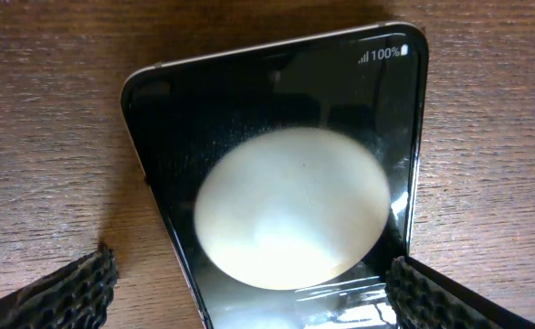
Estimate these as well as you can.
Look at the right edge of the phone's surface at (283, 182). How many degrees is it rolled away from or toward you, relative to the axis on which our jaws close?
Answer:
4 degrees away
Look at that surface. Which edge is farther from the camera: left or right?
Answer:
Right
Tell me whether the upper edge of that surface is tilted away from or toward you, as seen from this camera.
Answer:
Toward
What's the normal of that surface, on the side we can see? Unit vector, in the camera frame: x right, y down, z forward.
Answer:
[0.09, 0.42, -0.91]
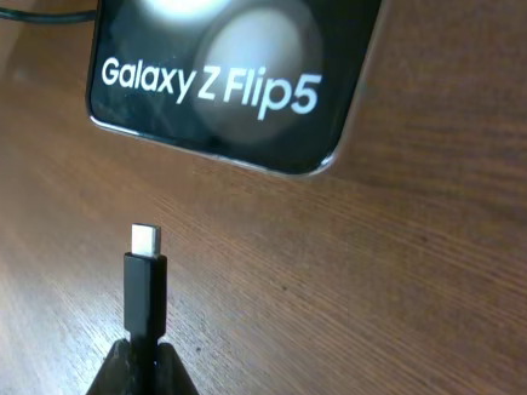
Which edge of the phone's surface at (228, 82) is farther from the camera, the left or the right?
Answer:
Left
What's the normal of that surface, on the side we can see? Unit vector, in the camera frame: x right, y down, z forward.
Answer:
[-0.39, 0.04, -0.92]
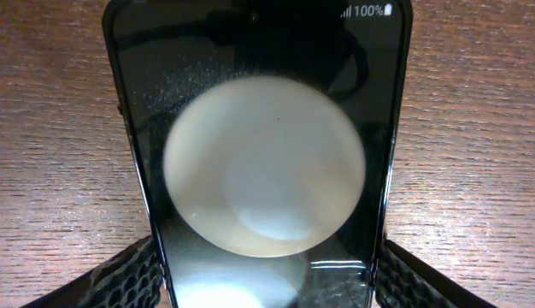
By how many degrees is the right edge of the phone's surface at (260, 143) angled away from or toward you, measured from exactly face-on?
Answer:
3 degrees toward
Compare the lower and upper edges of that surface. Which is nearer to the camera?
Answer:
Upper
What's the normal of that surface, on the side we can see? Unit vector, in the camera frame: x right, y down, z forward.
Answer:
[-0.03, 0.33, -0.94]
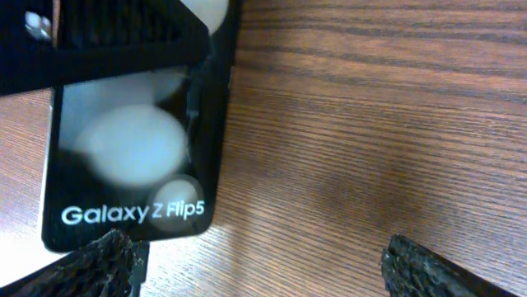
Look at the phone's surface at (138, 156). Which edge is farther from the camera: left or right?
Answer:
Right
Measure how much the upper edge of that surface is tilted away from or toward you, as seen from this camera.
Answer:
9 degrees toward
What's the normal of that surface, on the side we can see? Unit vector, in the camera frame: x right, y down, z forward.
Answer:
[0.59, 0.13, -0.80]
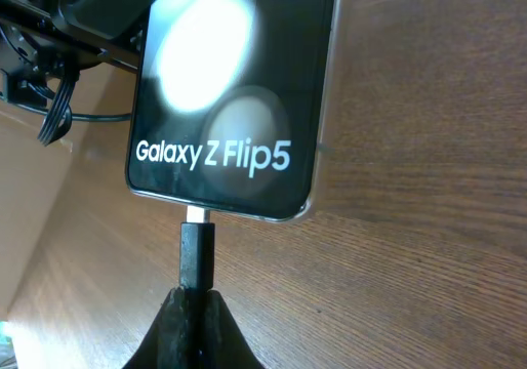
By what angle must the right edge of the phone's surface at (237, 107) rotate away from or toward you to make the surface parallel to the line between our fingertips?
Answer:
Turn it 40 degrees away from me
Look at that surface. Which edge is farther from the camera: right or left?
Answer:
Left
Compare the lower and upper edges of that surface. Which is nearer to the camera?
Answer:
Lower
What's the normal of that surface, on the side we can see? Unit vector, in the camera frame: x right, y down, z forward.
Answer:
[-0.49, -0.10, -0.87]
